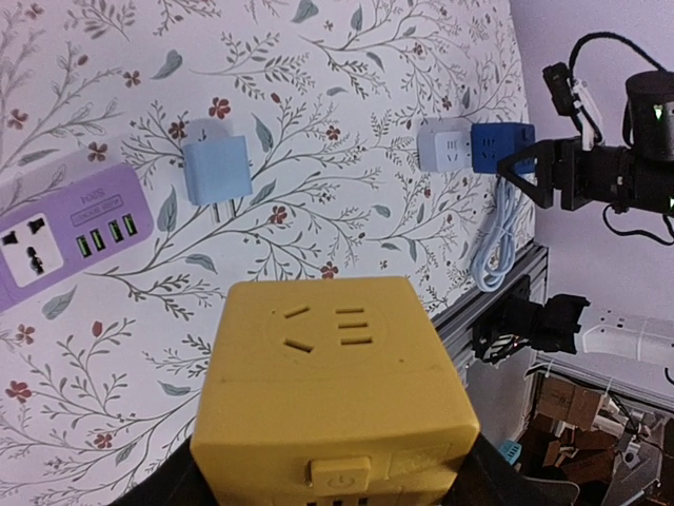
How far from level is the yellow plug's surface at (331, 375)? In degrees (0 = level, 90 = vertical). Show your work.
Normal (right, down, forward): x=0.00, y=-0.88, z=-0.47
Up: x=0.61, y=0.16, z=-0.77
Result: 77°
